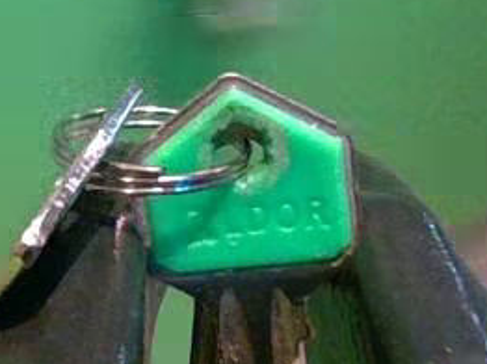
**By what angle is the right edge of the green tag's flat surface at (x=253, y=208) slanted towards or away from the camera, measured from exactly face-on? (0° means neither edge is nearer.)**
0 degrees

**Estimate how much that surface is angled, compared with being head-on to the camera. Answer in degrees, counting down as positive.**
10

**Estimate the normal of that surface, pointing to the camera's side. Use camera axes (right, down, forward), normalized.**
x=-0.01, y=0.15, z=-0.99

